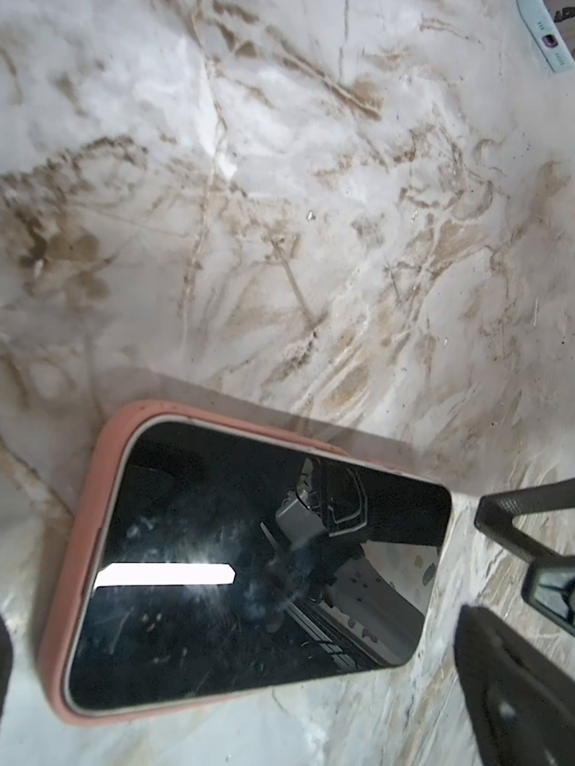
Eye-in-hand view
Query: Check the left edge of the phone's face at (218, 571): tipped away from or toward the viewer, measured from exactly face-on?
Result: Toward.
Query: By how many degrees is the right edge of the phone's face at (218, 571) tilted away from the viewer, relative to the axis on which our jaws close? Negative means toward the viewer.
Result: 33
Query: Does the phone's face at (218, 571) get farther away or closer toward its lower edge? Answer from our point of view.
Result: Farther away.
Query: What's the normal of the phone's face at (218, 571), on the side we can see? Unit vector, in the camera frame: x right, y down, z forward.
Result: (0.65, 0.11, -0.75)
